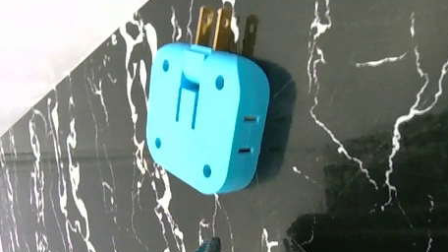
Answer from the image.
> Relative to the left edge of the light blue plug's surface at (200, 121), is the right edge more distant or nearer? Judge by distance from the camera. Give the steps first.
Normal (right, down, forward): x=-0.77, y=0.01, z=-0.63
Result: nearer
